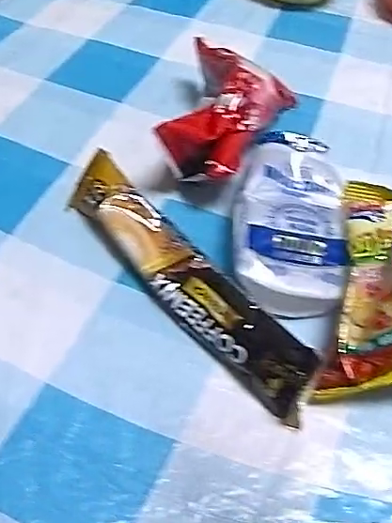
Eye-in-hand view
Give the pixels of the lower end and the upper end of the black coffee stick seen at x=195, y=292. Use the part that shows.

x=317, y=408 and x=78, y=168

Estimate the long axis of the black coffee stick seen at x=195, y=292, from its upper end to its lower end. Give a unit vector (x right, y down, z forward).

x=0.63, y=0.63, z=-0.46

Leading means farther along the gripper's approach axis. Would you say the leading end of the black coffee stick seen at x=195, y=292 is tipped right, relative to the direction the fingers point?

Nope.

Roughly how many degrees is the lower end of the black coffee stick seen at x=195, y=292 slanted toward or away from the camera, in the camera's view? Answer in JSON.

{"direction": "toward", "degrees": 28}

